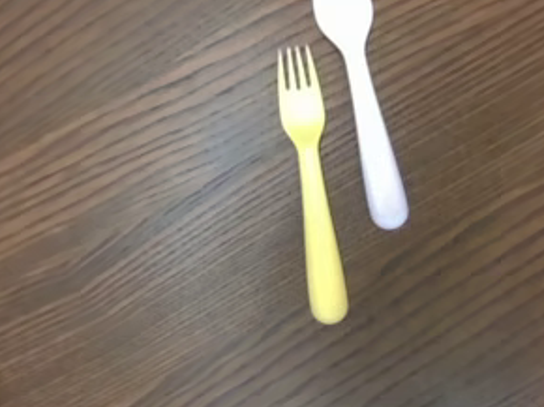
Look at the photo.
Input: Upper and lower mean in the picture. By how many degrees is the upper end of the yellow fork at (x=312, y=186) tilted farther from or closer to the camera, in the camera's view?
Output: 0 degrees
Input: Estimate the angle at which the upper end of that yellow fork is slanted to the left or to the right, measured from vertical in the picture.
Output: to the left by 8 degrees
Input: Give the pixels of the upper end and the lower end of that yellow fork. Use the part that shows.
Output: (x=293, y=48) and (x=331, y=323)
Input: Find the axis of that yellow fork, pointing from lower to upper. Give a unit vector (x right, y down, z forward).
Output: [-0.14, -0.99, -0.02]
